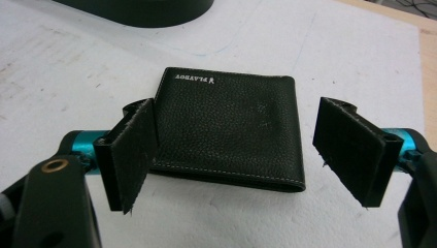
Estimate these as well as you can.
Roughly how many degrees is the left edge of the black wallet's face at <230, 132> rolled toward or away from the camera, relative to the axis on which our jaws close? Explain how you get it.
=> Normal (right, down, forward): x=0.04, y=-0.56, z=-0.83
Line between the fingertips: x=1.00, y=0.01, z=0.01
Result: Toward the camera by 2 degrees.
